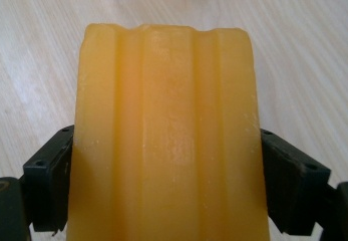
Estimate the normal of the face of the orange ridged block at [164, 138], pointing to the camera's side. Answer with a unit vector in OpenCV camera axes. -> (0.16, -0.18, -0.97)
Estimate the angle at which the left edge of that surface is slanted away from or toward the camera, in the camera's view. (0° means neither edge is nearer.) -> 7° toward the camera
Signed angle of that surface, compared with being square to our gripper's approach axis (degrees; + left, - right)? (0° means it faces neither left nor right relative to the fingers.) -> 0
